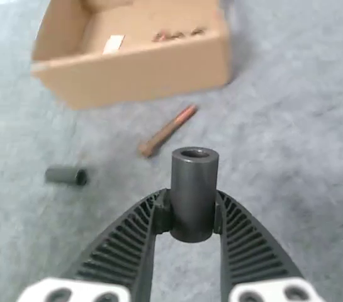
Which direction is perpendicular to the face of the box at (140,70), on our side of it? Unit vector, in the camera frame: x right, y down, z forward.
x=0.02, y=0.88, z=-0.48
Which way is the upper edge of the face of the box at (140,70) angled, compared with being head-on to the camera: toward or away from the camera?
toward
